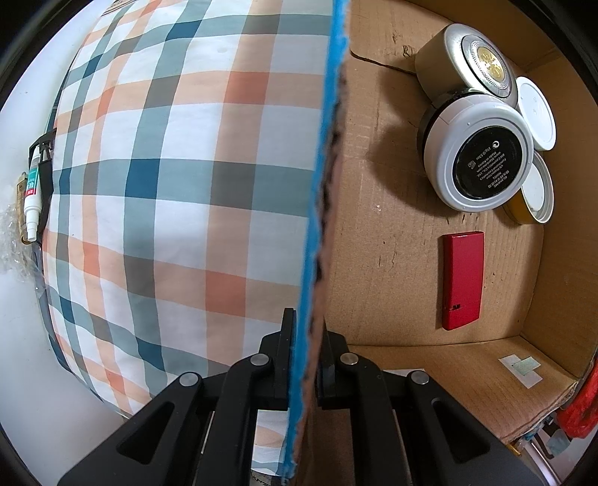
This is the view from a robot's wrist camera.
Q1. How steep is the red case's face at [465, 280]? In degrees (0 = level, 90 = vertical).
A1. 1 degree.

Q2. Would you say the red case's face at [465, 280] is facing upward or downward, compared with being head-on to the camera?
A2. Down.

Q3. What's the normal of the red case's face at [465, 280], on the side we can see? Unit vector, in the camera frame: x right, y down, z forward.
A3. (-0.04, 0.14, -0.99)

